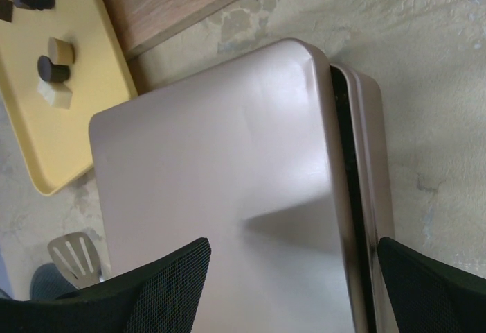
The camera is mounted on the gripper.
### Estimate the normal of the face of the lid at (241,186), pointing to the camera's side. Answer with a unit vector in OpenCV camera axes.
x=-0.62, y=0.13, z=-0.78

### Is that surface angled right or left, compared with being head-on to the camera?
left

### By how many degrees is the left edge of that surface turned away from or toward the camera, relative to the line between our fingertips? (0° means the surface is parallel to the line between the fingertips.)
away from the camera by 28°

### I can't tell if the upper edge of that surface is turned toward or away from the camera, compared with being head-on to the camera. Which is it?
toward the camera

